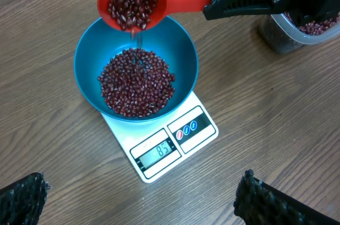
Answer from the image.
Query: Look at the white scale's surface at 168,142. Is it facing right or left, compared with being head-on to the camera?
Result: Right.
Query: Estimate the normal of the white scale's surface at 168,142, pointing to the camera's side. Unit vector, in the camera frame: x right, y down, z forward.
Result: x=0.22, y=-0.15, z=-0.96
